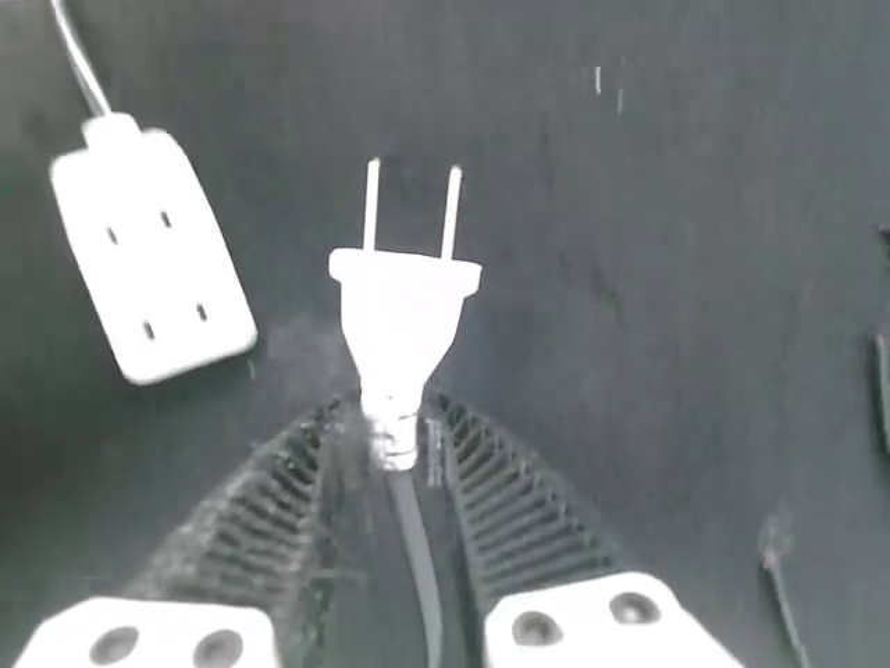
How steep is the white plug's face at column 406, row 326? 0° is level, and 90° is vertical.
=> 27°
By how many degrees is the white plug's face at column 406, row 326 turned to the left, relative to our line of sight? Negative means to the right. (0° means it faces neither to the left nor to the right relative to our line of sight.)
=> 6
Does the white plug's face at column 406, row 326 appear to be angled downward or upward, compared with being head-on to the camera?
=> Down
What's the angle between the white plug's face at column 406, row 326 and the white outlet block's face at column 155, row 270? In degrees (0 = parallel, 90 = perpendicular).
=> 31°
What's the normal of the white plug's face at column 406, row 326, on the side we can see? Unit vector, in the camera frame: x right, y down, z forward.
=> x=-0.04, y=0.46, z=-0.89
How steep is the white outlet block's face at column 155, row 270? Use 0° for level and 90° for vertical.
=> 5°
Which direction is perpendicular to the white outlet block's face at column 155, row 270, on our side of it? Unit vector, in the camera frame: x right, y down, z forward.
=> x=0.28, y=0.03, z=-0.96
